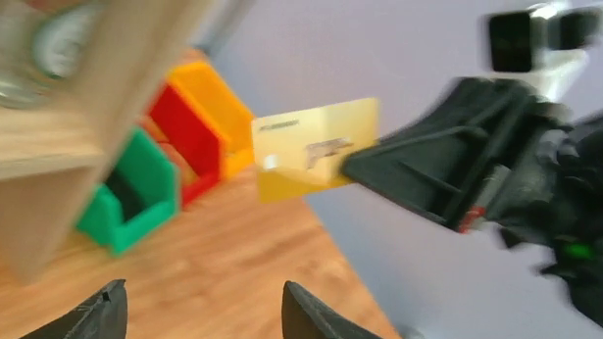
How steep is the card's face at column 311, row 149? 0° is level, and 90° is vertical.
56 deg.
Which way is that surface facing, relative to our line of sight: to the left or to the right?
To the right.
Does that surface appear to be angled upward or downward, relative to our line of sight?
Downward.
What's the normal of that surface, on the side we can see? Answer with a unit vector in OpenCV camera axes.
[0.38, 0.20, -0.91]
